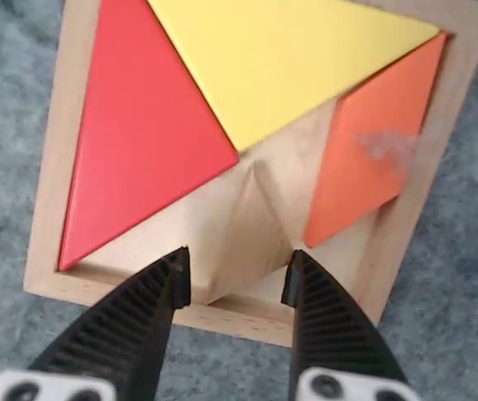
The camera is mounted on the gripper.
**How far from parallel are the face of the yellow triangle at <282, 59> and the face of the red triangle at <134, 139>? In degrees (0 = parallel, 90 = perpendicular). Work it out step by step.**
Normal (right, down, forward): x=0.09, y=0.21, z=-0.97
Other normal: x=0.07, y=0.22, z=-0.97
Result: 1 degree.

